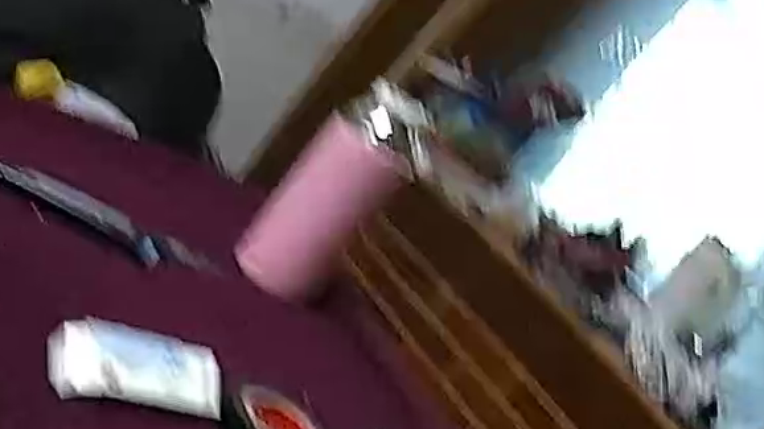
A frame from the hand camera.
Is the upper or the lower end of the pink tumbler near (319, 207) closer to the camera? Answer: Upper
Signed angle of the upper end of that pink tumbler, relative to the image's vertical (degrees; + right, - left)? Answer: 37
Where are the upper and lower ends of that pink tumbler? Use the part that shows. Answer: (378, 129) and (261, 287)
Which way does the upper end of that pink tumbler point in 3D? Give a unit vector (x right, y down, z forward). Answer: x=0.60, y=-0.79, z=-0.14
